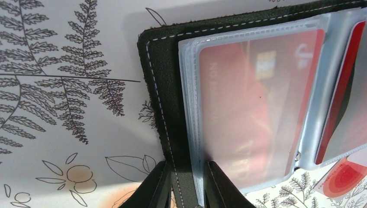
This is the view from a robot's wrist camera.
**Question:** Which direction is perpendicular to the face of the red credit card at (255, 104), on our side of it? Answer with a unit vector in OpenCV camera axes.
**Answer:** [0.23, 0.44, -0.87]

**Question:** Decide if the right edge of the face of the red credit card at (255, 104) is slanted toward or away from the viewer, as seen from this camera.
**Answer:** Away from the viewer.

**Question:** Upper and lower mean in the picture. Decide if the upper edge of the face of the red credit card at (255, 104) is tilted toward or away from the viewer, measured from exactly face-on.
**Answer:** Toward the viewer.

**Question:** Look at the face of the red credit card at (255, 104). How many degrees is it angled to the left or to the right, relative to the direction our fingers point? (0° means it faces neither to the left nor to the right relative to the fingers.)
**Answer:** 14° to the right.

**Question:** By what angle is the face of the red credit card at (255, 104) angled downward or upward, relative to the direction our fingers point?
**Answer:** 2° downward.

